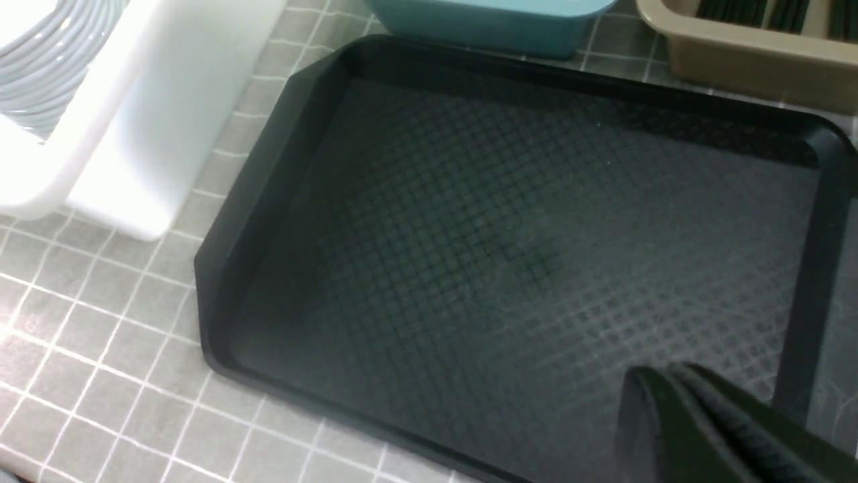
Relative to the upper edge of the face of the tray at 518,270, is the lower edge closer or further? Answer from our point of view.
Closer.

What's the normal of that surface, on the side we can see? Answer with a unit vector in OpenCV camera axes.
[-0.21, -0.38, -0.90]

